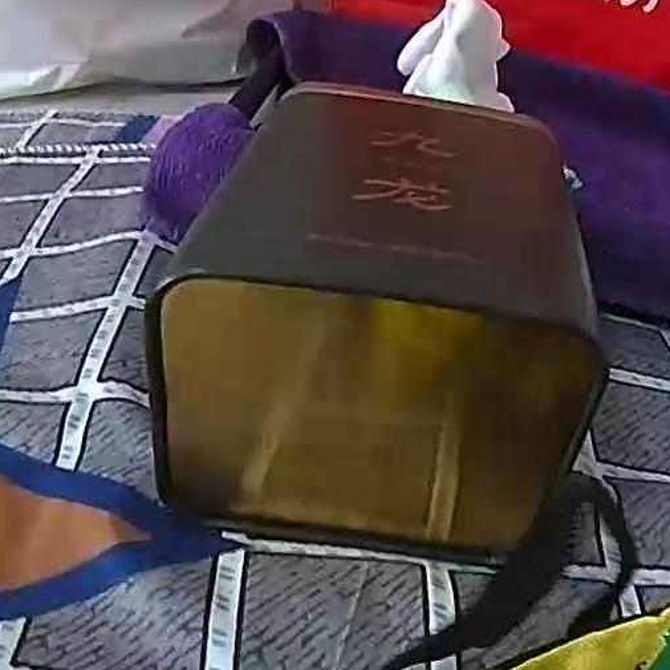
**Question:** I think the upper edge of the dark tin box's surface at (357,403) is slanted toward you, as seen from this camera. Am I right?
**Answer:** Yep.

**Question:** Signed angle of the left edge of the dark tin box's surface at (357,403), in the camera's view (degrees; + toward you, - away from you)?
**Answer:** -8

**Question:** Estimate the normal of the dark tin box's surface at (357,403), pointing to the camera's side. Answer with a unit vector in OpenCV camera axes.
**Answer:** x=-0.13, y=0.56, z=-0.82

